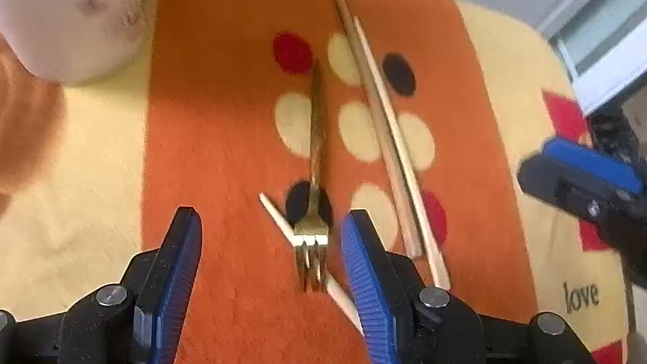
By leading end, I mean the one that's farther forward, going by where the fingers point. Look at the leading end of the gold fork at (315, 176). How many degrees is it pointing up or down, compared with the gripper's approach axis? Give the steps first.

Ends: upper (319, 62); lower (308, 290)
Axis, lower to upper (right, down, forward): (0.03, -0.91, 0.40)
Fingers: (-0.13, -0.40, 0.91)
Result: up by 43°

